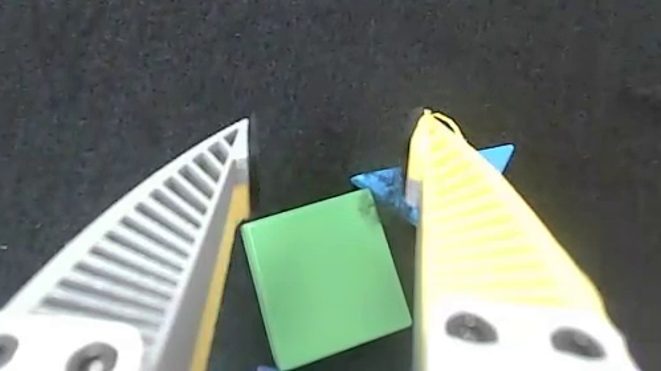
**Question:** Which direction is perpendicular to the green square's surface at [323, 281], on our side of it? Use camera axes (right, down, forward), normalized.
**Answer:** (0.21, -0.14, -0.97)

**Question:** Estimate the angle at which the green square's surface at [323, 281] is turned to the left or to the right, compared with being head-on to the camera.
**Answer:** to the right by 12 degrees

